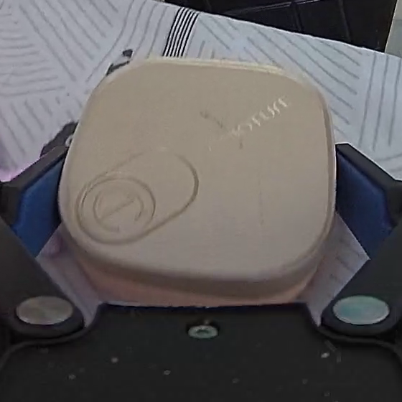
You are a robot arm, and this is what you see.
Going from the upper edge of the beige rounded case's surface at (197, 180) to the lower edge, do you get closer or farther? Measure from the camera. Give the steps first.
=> Normal (right, down, forward): x=-0.02, y=-0.48, z=-0.88
Result: closer
